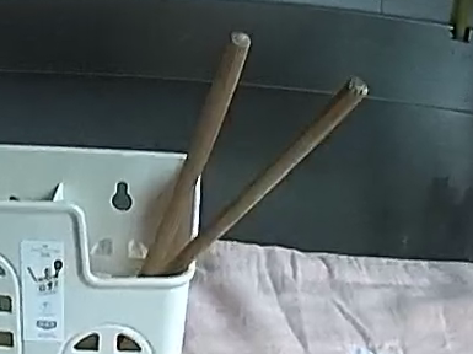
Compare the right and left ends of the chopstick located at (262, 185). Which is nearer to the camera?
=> The right end.
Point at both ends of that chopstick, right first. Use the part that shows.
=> (366, 83) and (155, 284)
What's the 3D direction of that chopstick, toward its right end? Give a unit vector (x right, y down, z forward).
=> [0.60, -0.58, -0.54]
